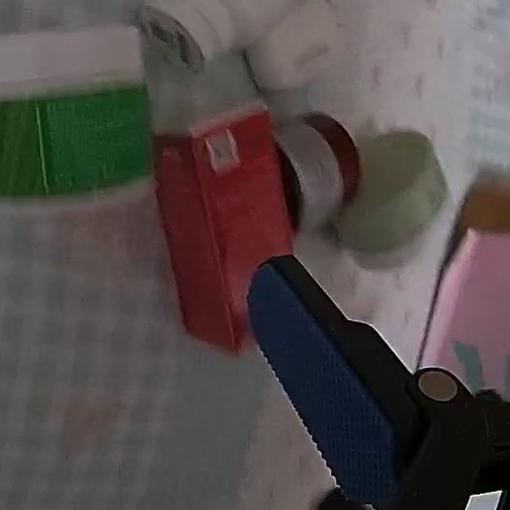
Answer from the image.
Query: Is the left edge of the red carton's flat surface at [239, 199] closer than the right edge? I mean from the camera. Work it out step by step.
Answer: Normal (right, down, forward): [0.60, 0.17, -0.78]
Result: yes
